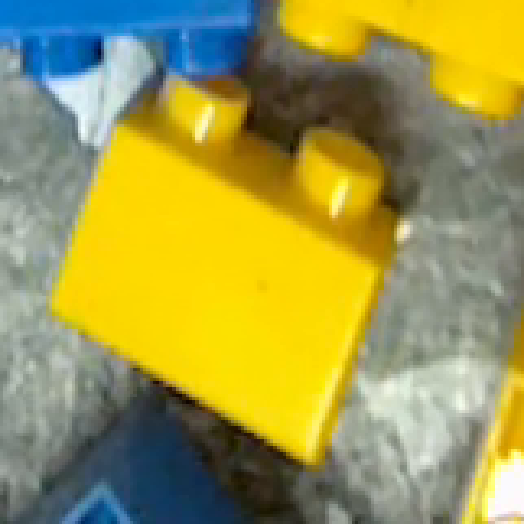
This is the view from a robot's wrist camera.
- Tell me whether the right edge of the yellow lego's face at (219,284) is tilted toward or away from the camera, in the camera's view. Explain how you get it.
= Normal (right, down, forward): x=-0.21, y=0.31, z=-0.93
Result: toward
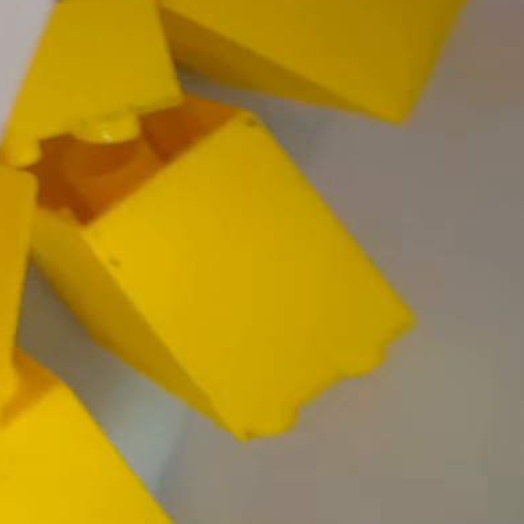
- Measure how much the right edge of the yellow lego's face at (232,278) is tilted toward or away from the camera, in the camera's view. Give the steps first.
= Normal (right, down, forward): x=0.61, y=0.27, z=-0.75
Result: 38° away
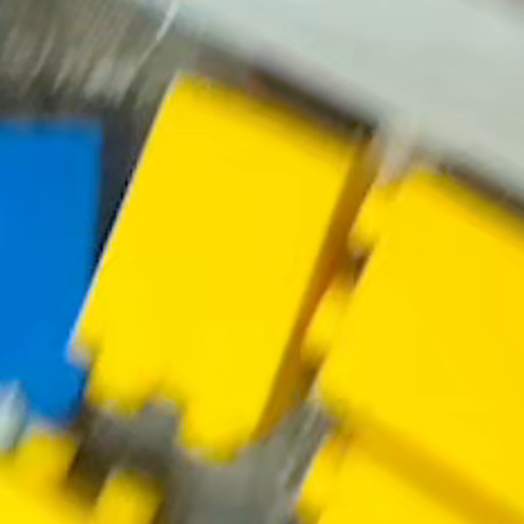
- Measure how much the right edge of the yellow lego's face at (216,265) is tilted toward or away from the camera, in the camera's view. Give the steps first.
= Normal (right, down, forward): x=-0.25, y=0.05, z=-0.97
Result: 16° toward
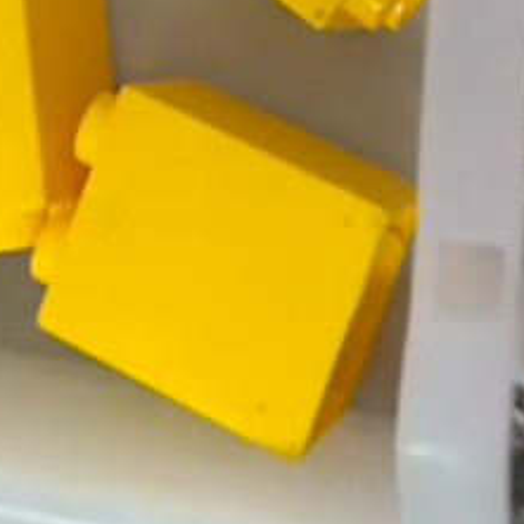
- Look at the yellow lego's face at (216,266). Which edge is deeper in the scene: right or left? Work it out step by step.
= Normal (right, down, forward): x=-0.26, y=0.12, z=-0.96
Result: left
